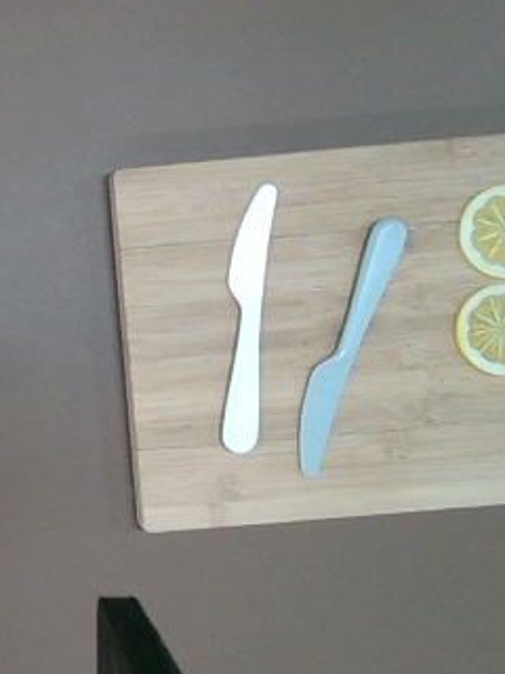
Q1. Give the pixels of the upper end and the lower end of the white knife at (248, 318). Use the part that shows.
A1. (255, 184) and (240, 452)

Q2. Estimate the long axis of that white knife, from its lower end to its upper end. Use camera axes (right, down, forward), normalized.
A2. x=0.05, y=-1.00, z=-0.02

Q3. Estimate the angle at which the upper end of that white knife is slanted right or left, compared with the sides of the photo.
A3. Right by 3°.

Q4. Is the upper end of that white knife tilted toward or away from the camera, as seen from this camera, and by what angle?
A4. 0°.

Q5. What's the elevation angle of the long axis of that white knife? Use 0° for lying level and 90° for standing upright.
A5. 1°.

